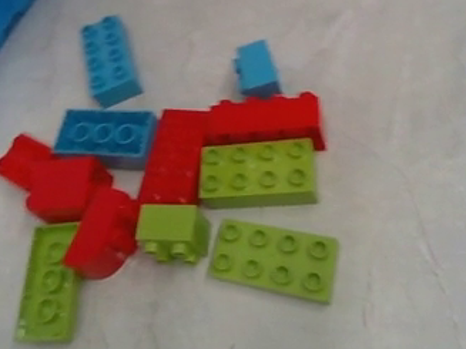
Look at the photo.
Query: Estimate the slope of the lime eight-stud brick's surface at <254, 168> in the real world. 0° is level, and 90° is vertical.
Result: 4 deg.
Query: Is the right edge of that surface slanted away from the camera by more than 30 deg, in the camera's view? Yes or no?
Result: No.
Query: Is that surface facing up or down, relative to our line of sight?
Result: Up.
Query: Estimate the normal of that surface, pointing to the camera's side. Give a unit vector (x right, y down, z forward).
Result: x=-0.25, y=-0.33, z=-0.91
